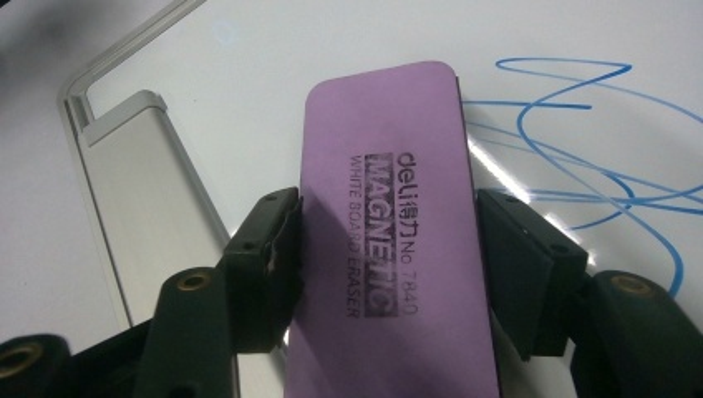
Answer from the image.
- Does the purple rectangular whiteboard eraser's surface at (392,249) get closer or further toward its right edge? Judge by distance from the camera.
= closer
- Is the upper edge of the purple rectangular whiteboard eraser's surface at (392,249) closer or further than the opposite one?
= further
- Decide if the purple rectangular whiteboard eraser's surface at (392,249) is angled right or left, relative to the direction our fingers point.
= left
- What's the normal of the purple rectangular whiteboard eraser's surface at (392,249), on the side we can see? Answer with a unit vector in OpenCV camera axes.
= x=-0.25, y=-0.32, z=-0.91
